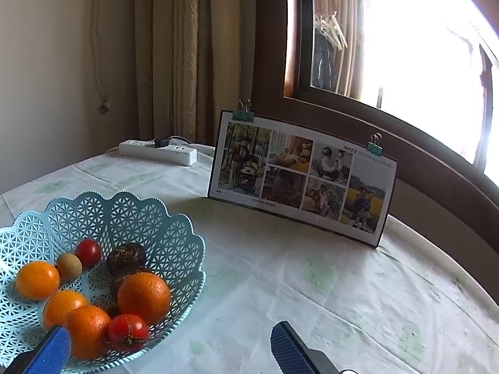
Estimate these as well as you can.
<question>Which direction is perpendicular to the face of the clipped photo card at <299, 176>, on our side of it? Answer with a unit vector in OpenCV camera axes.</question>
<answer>(-0.10, 0.06, -0.99)</answer>
